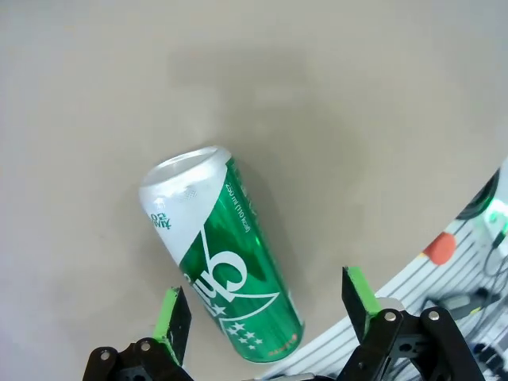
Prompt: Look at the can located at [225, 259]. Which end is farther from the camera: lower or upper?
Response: Lower.

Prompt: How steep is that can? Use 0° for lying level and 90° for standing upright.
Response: 0°.

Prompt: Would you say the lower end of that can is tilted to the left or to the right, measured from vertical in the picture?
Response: Right.

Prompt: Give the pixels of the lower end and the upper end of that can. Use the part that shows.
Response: [280, 360] and [175, 156]

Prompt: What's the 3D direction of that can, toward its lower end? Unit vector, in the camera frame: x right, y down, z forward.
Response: (0.36, 0.88, 0.32)

